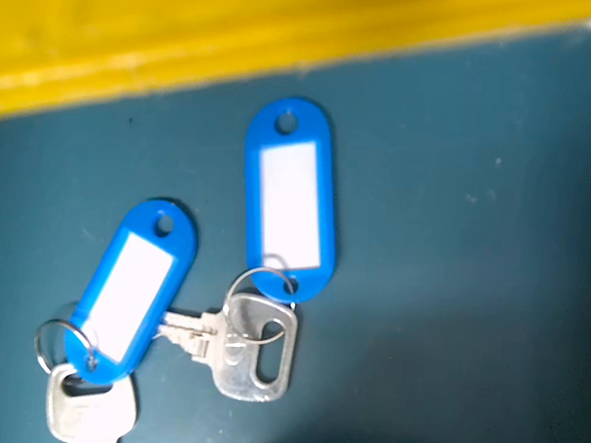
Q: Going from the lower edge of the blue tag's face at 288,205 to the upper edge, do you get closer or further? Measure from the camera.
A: further
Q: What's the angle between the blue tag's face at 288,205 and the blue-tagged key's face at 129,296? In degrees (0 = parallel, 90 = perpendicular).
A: 4°
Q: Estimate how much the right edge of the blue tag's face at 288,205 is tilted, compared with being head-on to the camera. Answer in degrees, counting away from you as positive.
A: -8
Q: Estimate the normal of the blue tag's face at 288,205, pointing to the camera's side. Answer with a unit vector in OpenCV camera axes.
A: x=-0.12, y=-0.25, z=-0.96
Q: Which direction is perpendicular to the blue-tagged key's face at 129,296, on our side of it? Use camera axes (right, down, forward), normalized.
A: x=-0.05, y=-0.22, z=-0.97
